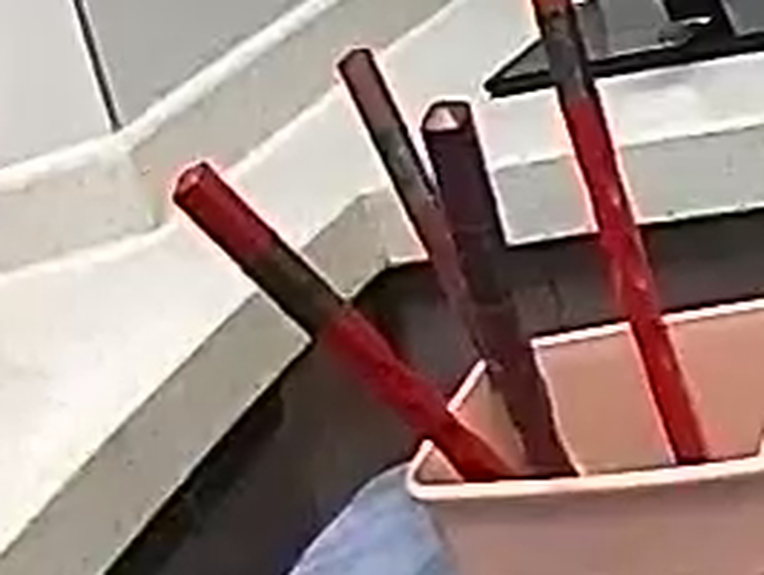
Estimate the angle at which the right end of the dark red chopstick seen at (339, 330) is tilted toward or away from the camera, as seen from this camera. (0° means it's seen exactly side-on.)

Away by 25°

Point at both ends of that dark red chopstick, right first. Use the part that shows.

(505, 487) and (178, 172)

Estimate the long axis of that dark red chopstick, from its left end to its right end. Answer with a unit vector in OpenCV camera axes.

x=0.66, y=0.63, z=0.42

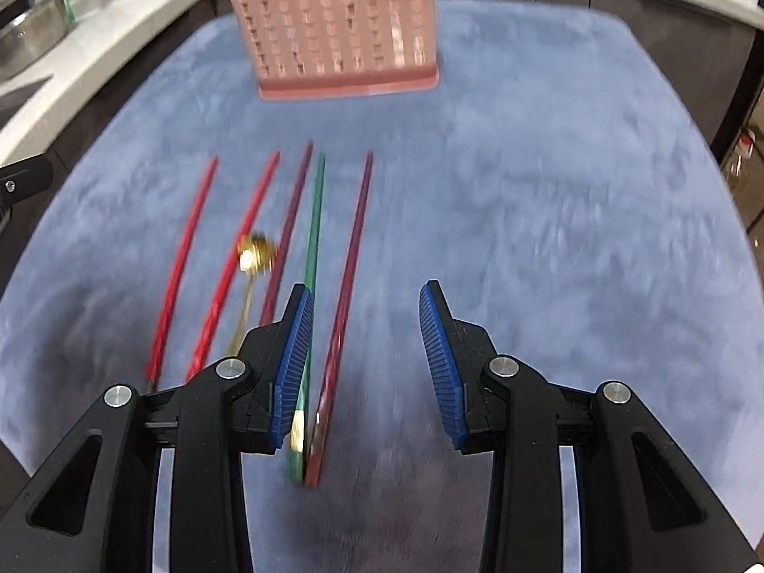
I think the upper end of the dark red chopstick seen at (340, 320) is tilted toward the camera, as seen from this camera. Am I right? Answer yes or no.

No

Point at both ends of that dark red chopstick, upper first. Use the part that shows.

(371, 152) and (311, 486)

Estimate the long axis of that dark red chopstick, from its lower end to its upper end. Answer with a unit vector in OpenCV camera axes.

x=0.11, y=-0.89, z=0.45

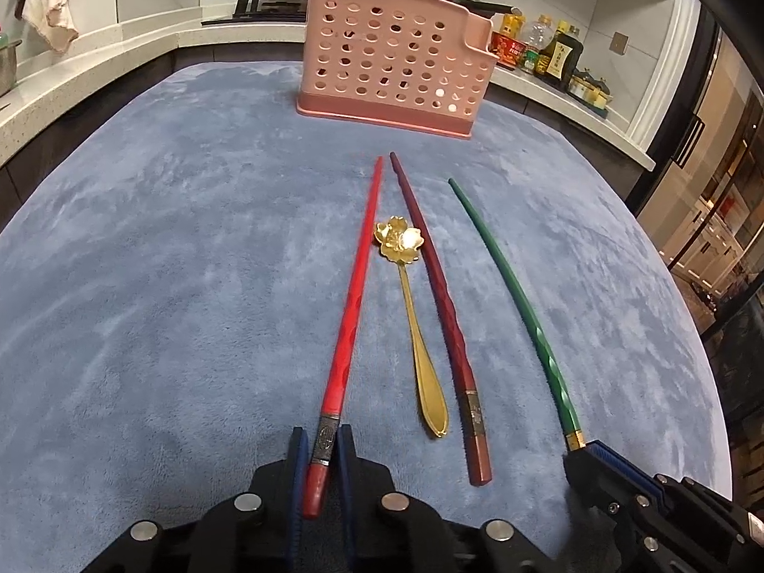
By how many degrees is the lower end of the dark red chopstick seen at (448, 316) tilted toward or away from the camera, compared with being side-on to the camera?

Toward by 43°

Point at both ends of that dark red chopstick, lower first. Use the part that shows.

(482, 485) and (391, 152)

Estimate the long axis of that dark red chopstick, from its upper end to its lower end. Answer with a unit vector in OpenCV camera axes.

x=0.13, y=0.76, z=-0.63

